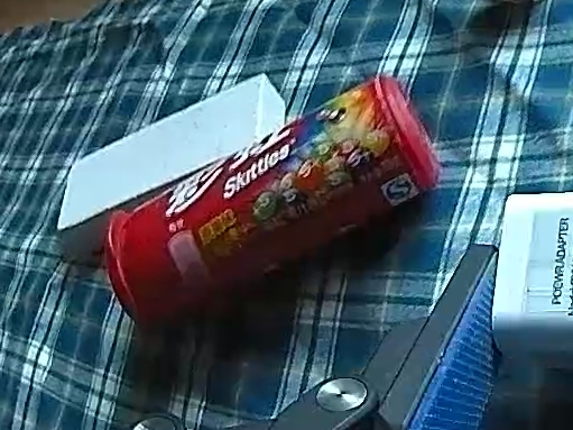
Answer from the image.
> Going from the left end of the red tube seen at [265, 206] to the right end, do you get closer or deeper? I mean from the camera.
Closer.
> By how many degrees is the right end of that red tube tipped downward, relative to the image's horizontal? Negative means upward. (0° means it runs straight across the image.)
-28
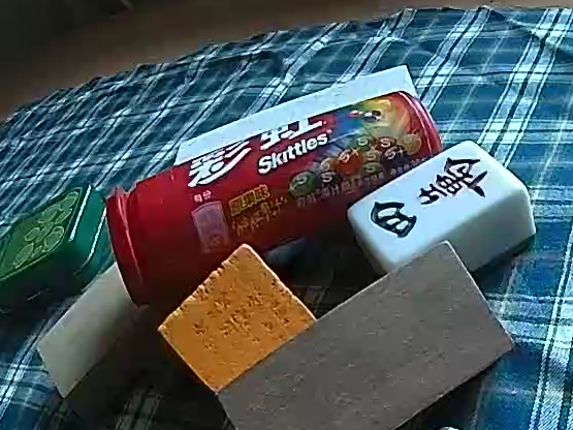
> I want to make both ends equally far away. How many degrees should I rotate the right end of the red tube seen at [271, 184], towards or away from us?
Turn it towards us by 8°.
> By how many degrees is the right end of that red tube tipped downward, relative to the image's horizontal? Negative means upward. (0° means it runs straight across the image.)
-23
